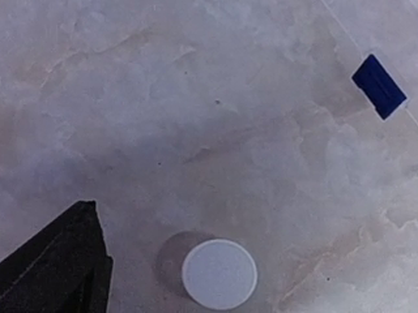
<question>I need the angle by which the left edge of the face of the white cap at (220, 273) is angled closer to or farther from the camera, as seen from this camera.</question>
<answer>Closer to the camera by 7 degrees.</answer>
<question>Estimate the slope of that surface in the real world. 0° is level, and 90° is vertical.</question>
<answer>3 degrees.</answer>
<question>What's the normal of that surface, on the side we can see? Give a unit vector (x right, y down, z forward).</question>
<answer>x=0.11, y=-0.28, z=-0.95</answer>
